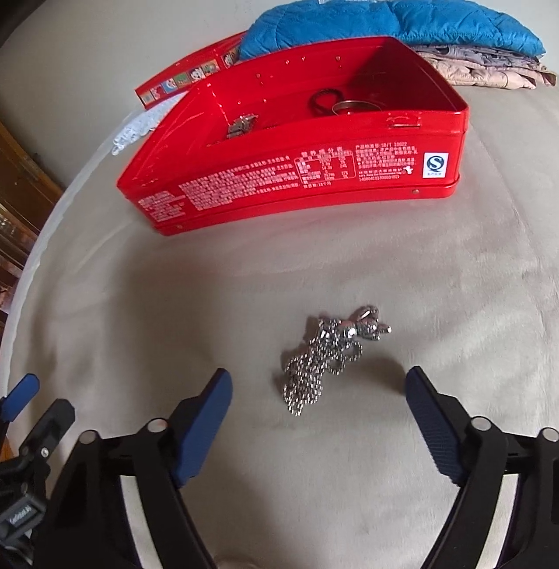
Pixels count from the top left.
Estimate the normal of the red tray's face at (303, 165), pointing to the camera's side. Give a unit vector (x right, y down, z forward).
[-0.09, 0.88, -0.46]

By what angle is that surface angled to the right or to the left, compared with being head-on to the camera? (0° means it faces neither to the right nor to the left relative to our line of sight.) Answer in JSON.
{"direction": "left", "degrees": 4}

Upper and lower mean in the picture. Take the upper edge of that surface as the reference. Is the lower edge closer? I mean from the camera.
Nope

